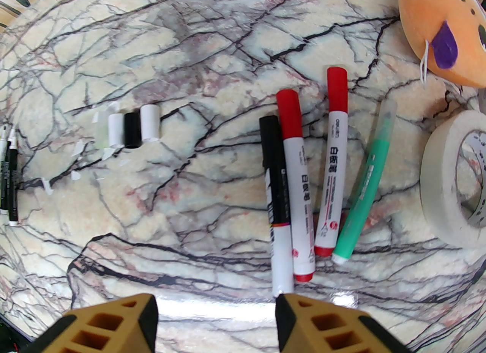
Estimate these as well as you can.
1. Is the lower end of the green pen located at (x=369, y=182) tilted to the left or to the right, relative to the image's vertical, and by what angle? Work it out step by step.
Ends: lower (x=337, y=263); upper (x=390, y=98)
Result: to the left by 18°
